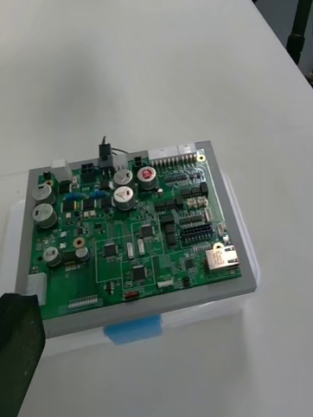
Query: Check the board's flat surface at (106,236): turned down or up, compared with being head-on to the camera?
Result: Up
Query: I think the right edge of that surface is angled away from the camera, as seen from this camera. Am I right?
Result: No
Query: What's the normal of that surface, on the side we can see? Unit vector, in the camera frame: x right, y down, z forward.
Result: (-0.09, -0.48, -0.87)
